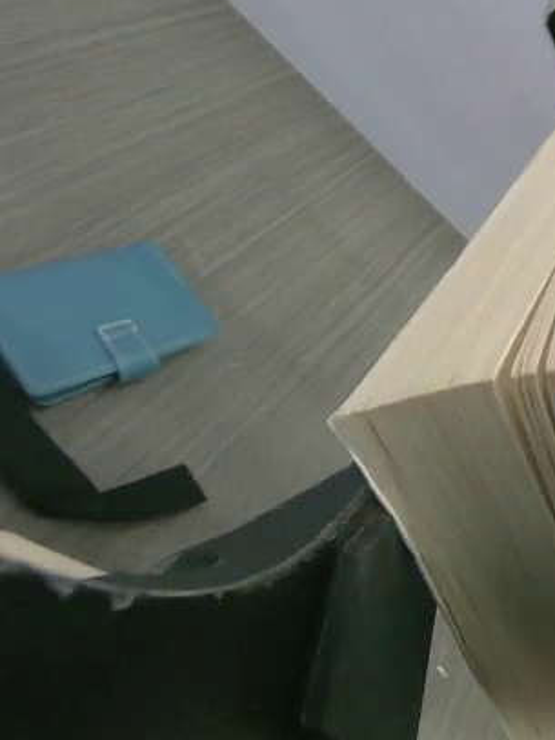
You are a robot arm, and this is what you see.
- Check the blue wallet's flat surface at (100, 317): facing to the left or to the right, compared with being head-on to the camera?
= right
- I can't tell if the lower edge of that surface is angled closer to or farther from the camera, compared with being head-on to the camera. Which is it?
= closer
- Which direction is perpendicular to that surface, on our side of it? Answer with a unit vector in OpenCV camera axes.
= x=0.39, y=-0.48, z=-0.78
